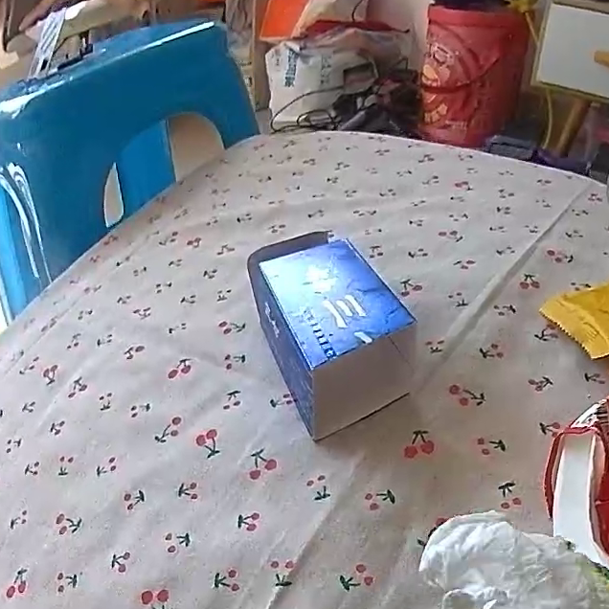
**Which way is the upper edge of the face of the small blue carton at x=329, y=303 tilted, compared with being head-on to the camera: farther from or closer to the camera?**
Farther.

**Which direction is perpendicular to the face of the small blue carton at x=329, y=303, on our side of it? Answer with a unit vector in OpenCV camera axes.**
x=-0.13, y=-0.82, z=-0.55

